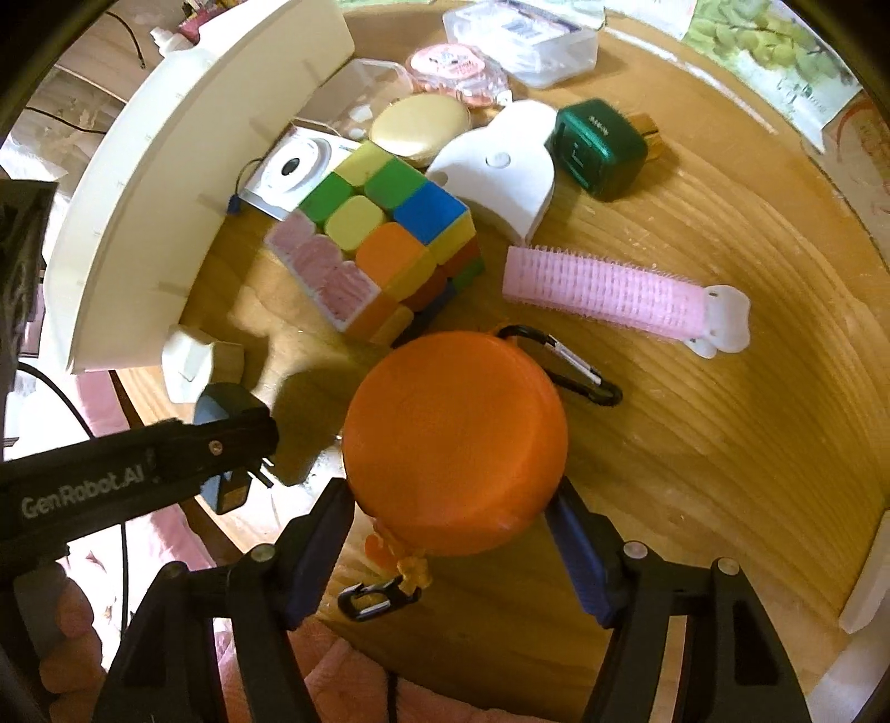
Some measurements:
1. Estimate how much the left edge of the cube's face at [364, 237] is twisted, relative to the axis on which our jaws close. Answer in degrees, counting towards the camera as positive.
-10
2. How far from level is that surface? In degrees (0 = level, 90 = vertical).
1°.
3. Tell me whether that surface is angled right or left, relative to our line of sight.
Left.
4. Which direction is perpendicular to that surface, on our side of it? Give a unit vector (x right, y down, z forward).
x=-0.19, y=-0.06, z=-0.98
